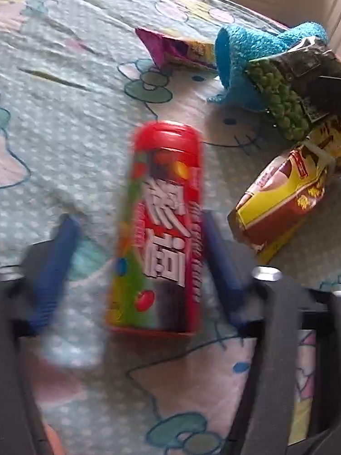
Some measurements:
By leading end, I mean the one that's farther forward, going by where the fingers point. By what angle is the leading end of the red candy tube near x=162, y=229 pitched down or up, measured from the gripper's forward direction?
41 degrees up.
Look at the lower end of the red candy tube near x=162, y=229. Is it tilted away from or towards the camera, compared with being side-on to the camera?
Towards.
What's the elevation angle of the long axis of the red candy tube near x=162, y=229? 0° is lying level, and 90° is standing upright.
1 degree.
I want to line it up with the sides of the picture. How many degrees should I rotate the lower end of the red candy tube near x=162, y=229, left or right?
Turn it 5 degrees right.
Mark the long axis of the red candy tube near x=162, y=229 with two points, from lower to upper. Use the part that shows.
x=150, y=335 and x=170, y=121
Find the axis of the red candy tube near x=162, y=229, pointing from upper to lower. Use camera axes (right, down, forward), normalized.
(-0.06, 0.94, -0.33)
